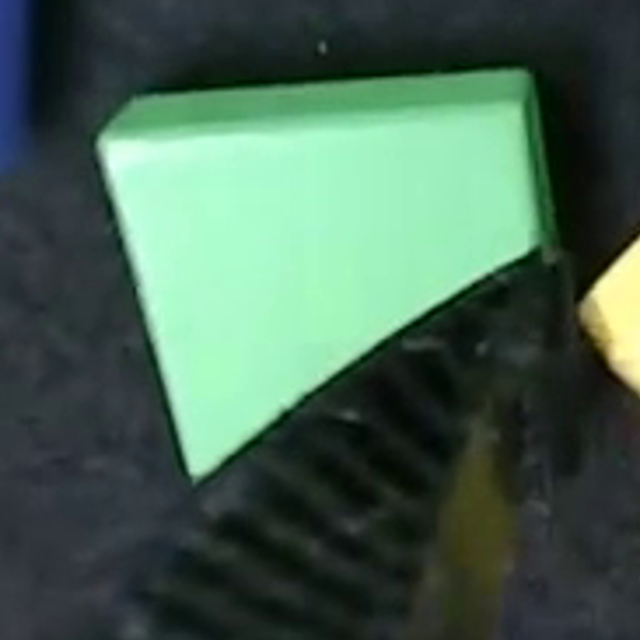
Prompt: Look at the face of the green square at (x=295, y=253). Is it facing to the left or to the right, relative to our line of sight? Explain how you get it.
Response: Normal (right, down, forward): (-0.23, 0.55, -0.80)
Result: Left.

